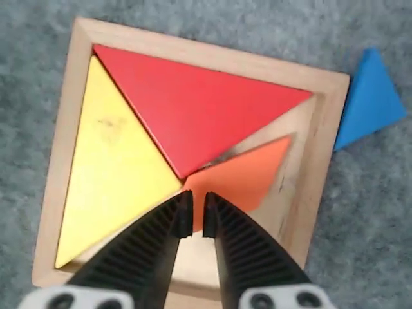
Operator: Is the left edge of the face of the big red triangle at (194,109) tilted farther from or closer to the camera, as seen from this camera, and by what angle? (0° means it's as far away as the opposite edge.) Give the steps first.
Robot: Normal (right, down, forward): (-0.01, 0.06, -1.00)
Result: 3° farther from the camera
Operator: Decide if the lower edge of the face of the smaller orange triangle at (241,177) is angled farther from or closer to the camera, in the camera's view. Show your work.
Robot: Normal (right, down, forward): (0.02, 0.13, -0.99)
Result: farther from the camera
